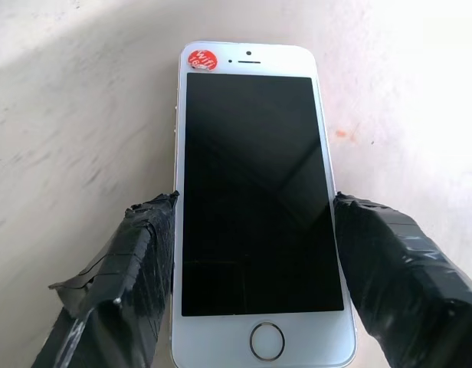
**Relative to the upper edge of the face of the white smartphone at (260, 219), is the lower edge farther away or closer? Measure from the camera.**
Closer.

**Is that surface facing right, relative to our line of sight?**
Yes.

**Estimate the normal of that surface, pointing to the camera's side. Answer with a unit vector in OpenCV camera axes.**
x=0.12, y=-0.37, z=-0.92

